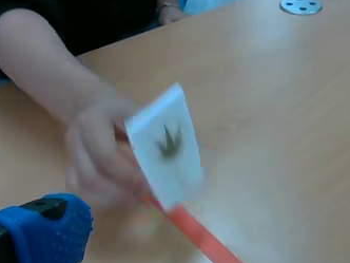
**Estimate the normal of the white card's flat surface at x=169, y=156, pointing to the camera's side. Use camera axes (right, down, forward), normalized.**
x=0.80, y=0.16, z=-0.58

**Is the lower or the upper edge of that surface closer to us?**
upper

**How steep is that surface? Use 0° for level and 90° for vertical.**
81°

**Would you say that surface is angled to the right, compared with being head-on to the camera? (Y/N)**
Y

